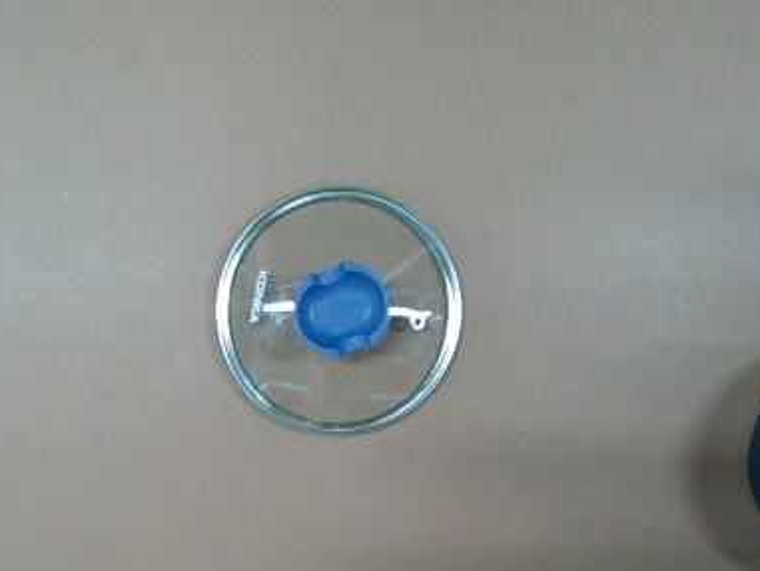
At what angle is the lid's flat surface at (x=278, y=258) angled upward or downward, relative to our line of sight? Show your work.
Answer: Normal (right, down, forward): x=0.11, y=-0.08, z=-0.99
Result: Up by 7 deg.
